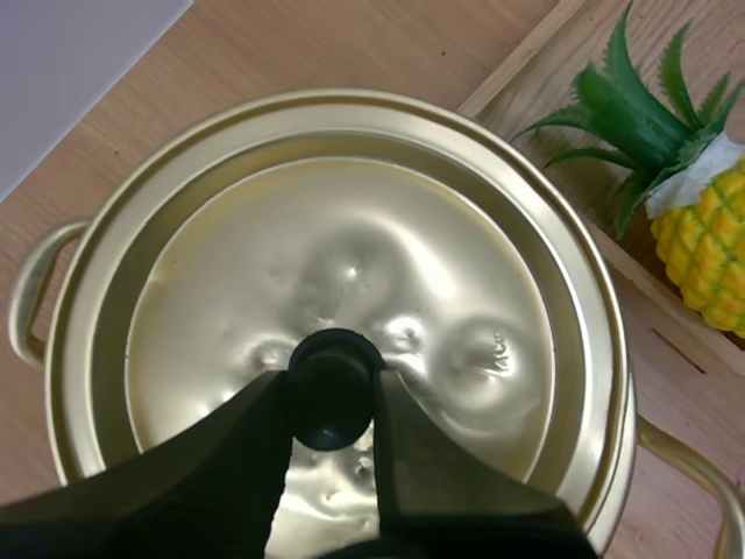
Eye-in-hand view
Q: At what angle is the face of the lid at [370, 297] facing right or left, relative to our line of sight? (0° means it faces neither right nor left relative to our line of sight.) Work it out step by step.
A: Normal (right, down, forward): (-0.04, 0.00, -1.00)
Result: 3 degrees left
